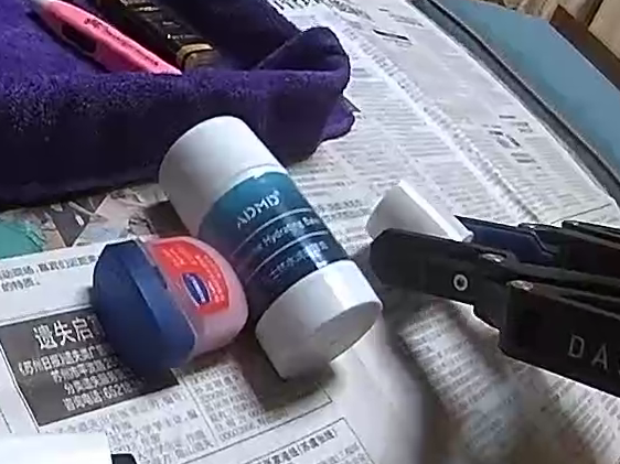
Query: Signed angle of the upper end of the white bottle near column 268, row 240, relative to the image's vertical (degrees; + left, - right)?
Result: 35
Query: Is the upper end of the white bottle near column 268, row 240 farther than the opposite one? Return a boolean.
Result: True
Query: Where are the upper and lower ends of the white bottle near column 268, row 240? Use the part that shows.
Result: column 187, row 131 and column 343, row 354
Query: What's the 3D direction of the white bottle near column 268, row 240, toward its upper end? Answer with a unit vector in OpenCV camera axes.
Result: (-0.56, -0.74, 0.38)
